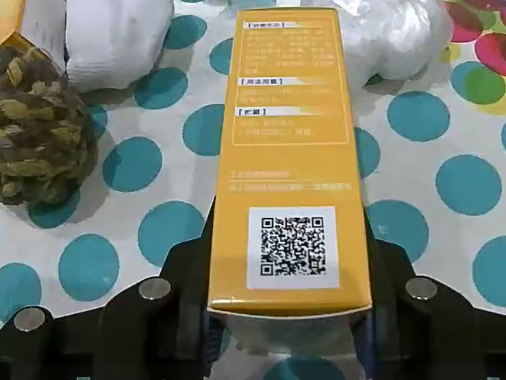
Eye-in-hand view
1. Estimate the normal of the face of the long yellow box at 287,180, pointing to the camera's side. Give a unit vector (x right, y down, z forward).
[-0.09, -0.46, -0.88]
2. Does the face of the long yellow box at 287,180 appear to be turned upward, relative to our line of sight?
Yes
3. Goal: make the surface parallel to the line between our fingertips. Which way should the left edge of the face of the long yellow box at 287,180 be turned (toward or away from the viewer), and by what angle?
Turn it toward the viewer by 1 deg
